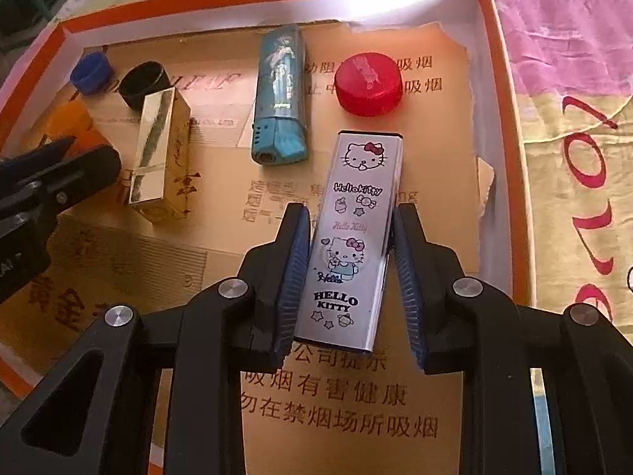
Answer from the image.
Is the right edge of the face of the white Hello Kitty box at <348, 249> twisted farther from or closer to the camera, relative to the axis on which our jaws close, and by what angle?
Closer by 6°

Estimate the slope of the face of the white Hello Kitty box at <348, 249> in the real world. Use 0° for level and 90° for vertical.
2°

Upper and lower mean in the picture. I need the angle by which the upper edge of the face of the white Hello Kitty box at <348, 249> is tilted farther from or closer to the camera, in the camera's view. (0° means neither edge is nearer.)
Farther by 17°

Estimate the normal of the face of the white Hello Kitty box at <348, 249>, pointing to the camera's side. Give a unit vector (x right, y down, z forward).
[-0.18, -0.32, -0.93]

